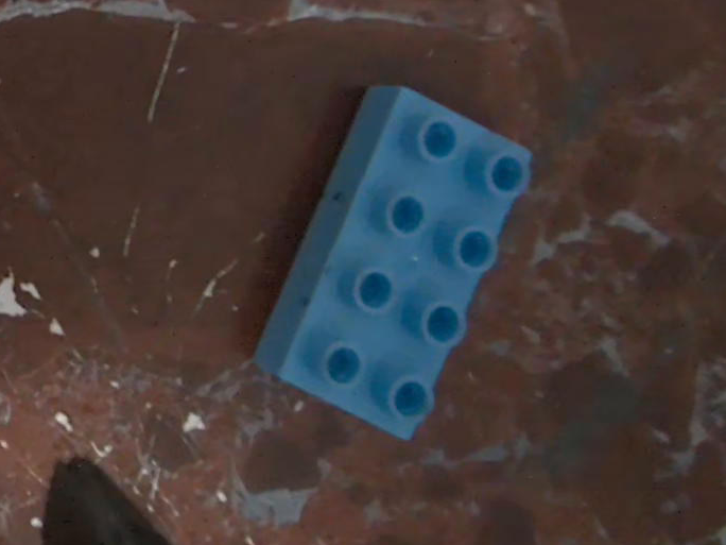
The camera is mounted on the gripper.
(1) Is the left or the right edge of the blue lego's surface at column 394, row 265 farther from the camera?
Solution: Right.
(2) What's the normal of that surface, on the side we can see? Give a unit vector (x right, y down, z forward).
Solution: (0.62, 0.19, -0.76)
